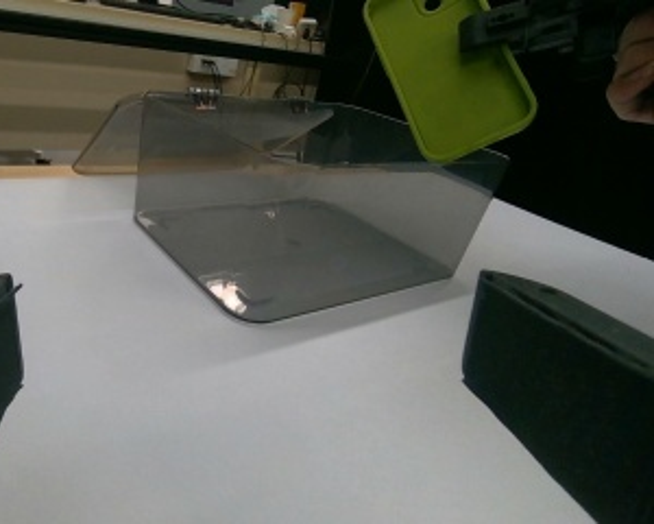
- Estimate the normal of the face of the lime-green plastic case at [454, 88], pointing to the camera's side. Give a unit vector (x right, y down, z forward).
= x=-0.37, y=-0.02, z=-0.93
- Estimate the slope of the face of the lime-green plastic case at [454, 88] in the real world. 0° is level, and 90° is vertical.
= 73°
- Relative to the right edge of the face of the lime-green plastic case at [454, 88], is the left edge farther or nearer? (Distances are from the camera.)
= Farther
